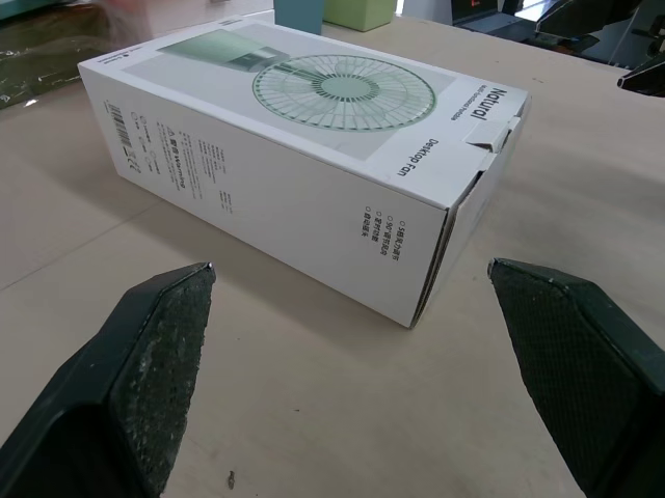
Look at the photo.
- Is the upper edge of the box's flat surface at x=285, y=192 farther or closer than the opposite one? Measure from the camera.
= Closer
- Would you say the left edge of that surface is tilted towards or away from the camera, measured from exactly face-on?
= Away
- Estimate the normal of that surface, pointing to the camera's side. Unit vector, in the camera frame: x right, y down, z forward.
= [-0.53, 0.54, -0.66]
